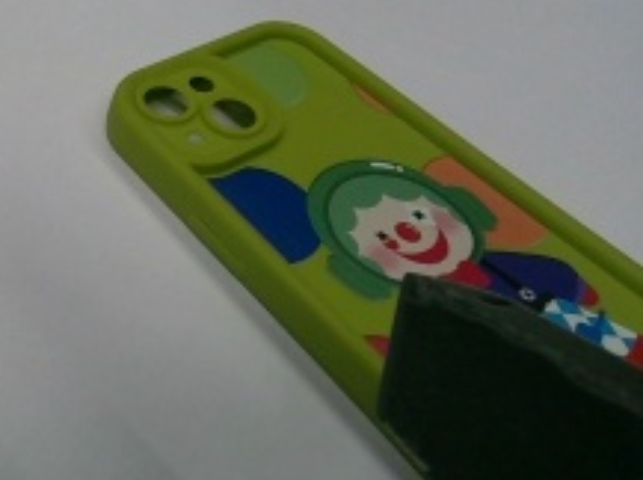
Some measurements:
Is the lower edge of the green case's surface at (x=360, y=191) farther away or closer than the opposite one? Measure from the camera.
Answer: Closer.
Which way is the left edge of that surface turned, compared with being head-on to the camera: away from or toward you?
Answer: Toward me.
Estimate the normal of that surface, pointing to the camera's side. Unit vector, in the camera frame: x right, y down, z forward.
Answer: x=0.36, y=-0.58, z=-0.73
